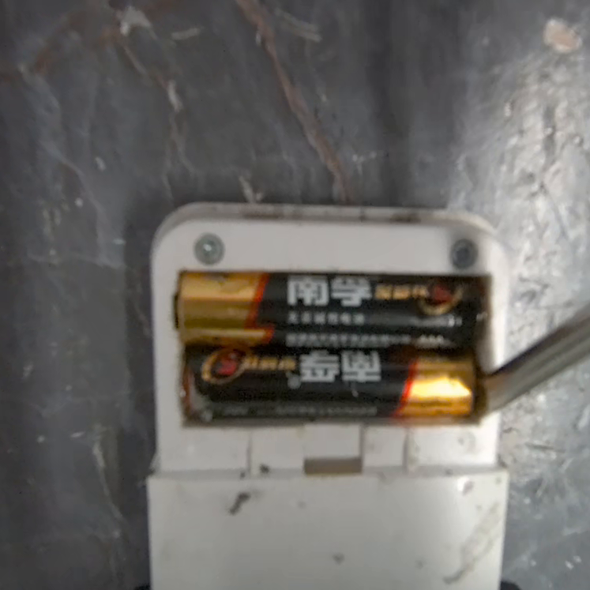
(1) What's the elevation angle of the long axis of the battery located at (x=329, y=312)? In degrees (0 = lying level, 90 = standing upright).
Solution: 1°
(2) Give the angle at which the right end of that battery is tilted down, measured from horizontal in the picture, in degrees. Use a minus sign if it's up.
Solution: 1
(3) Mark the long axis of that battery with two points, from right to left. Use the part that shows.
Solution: (x=484, y=316) and (x=176, y=308)
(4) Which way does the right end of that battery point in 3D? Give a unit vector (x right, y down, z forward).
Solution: [1.00, 0.03, 0.06]
